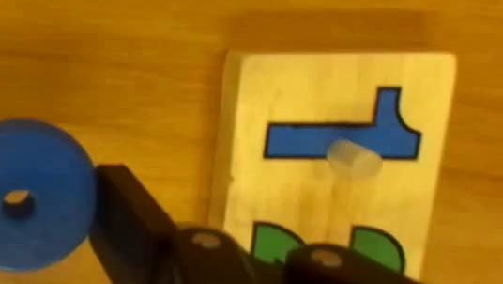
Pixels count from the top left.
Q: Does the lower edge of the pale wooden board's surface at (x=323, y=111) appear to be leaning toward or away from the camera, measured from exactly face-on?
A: Away
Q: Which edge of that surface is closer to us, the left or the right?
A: The left edge
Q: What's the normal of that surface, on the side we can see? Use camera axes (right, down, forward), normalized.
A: [0.28, 0.22, -0.94]
